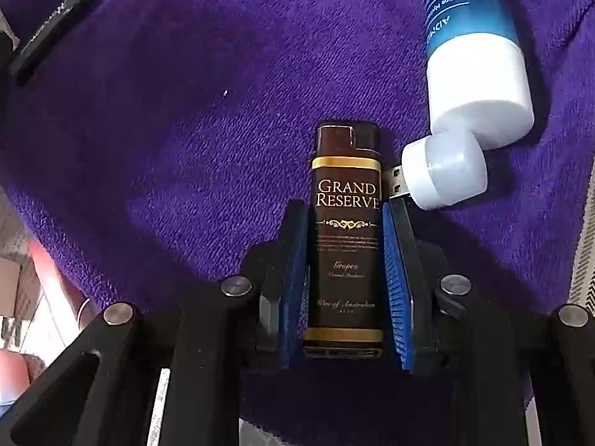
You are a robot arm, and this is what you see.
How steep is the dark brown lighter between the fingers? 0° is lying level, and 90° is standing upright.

2°

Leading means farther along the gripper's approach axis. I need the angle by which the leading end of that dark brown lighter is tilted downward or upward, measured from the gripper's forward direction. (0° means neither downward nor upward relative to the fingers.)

42° up

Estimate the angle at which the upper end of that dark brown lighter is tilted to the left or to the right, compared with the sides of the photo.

1° left

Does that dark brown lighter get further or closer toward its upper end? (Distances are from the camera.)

Further

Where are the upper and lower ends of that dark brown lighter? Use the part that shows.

(345, 121) and (347, 357)

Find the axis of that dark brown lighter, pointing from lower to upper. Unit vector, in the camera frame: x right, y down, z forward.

(0.04, -0.95, 0.29)

